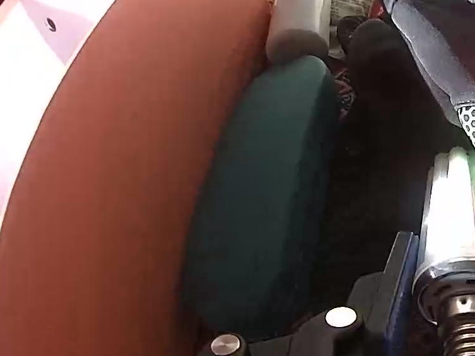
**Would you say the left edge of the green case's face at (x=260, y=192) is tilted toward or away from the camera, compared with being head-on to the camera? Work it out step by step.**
Normal (right, down, forward): (-0.54, -0.49, -0.68)
Result: Away from the camera

